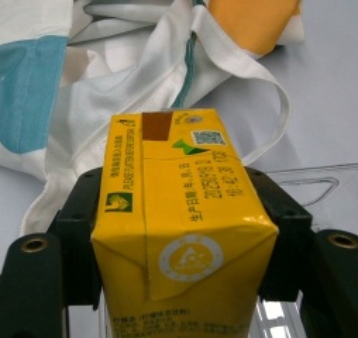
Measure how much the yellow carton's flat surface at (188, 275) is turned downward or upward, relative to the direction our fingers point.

12° down

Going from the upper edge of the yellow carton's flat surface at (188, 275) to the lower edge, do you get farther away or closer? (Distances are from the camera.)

farther away

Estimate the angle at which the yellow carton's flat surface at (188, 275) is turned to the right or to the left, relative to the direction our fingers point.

3° right

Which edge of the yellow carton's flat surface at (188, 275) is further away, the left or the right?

right

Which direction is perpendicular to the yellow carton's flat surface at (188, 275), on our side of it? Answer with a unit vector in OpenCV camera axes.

[0.14, 0.49, -0.86]

